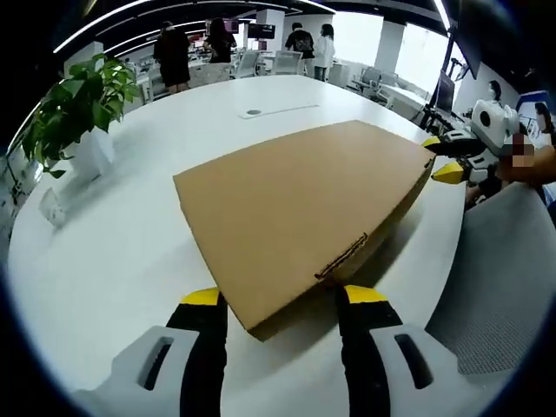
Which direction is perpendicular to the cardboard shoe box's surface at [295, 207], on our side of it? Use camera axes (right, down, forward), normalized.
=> (-0.03, -0.68, -0.73)
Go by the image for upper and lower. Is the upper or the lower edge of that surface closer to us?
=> the lower edge
